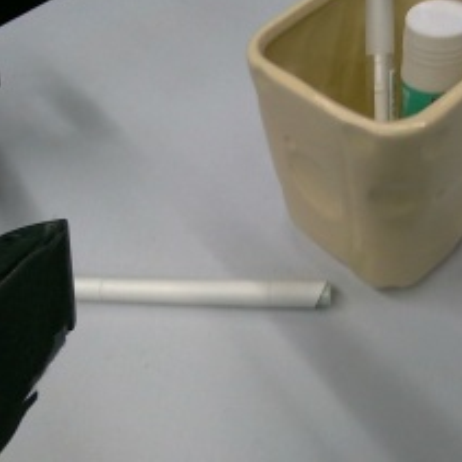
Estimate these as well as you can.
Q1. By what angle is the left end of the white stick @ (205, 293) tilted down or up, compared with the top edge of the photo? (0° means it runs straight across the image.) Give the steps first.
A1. Ends: left (74, 289); right (331, 296)
Result: Up by 1°

